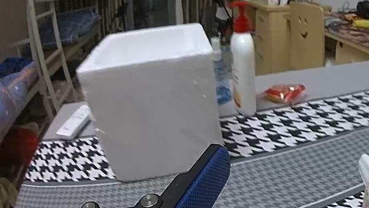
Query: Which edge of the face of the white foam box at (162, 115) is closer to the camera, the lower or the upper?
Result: Upper.
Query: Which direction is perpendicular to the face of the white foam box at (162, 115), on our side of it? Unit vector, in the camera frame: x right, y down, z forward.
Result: [0.07, 0.46, -0.89]
